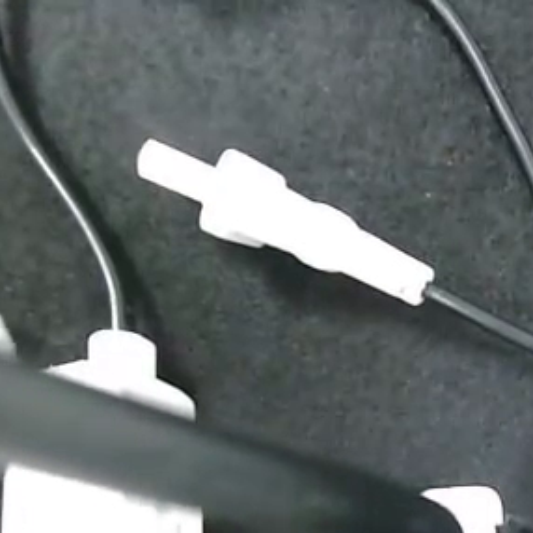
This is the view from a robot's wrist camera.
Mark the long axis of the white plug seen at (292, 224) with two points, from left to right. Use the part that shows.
(139, 154) and (429, 286)

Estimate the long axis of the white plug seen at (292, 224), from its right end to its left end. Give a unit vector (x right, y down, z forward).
(-0.90, -0.39, 0.20)

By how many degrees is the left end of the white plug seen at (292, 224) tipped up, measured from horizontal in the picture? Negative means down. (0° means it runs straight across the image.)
25

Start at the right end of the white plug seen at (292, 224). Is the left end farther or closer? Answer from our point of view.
Farther

